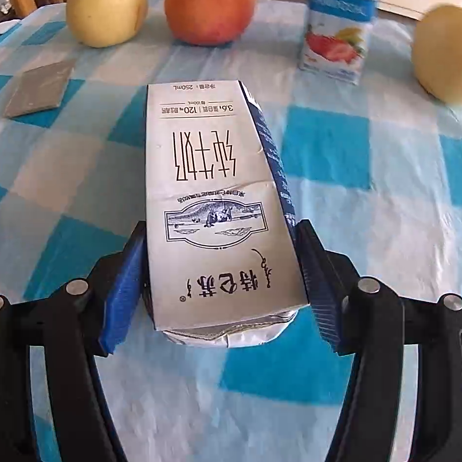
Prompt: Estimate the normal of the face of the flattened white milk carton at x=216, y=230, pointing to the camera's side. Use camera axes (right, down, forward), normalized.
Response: x=0.04, y=-0.40, z=-0.92

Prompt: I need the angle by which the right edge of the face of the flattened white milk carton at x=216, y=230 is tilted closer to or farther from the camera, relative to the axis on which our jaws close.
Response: 2° farther

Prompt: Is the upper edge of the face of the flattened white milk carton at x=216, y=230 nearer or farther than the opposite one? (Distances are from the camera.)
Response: farther

